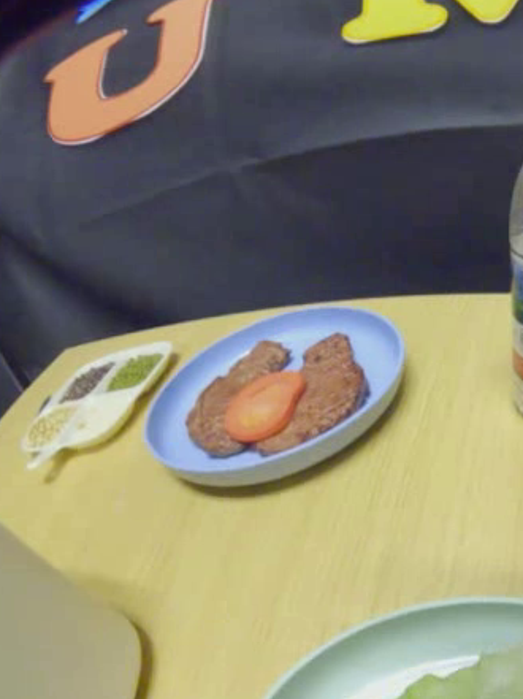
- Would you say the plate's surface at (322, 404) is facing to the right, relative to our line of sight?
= no
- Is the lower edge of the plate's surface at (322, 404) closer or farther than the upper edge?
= closer
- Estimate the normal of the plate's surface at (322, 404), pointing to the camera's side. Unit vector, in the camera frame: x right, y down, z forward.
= (-0.32, -0.82, -0.48)
